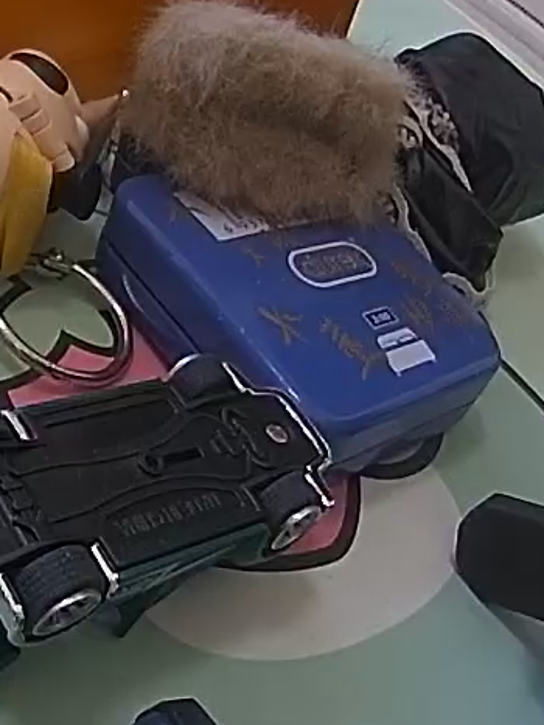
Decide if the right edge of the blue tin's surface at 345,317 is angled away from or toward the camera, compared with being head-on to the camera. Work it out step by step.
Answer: Normal (right, down, forward): (0.41, -0.67, -0.61)
Result: away
